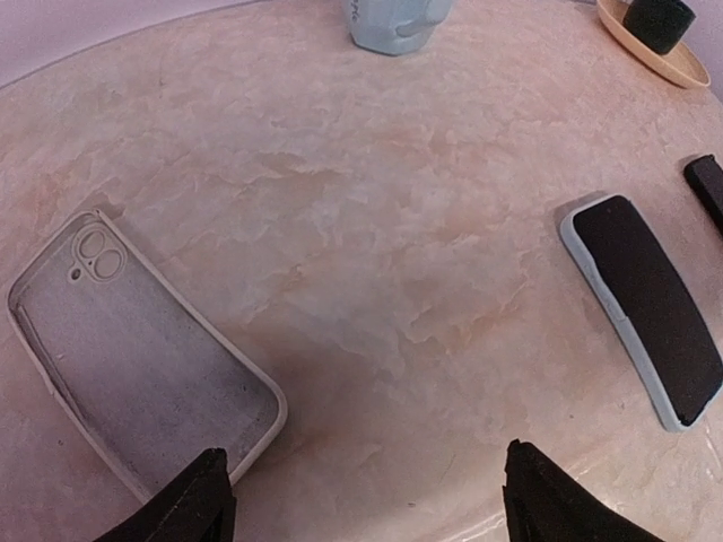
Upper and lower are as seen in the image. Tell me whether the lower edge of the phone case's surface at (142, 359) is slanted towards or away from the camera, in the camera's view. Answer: Towards.
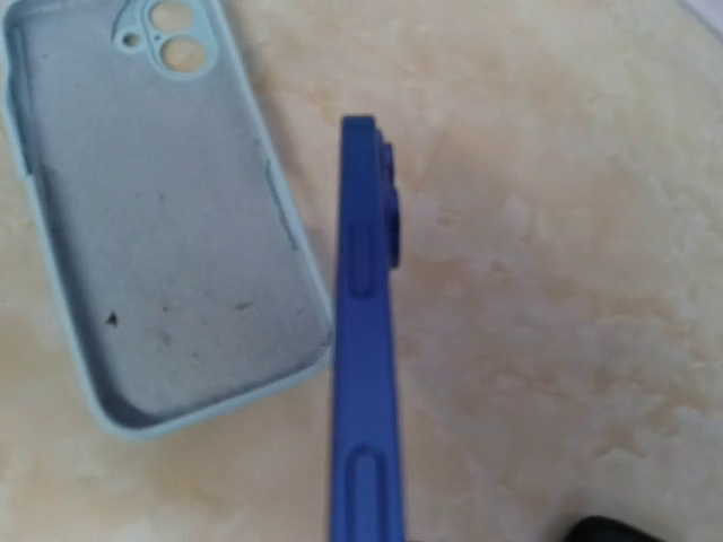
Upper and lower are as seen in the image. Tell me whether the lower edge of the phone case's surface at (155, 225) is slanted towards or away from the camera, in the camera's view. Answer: Towards.
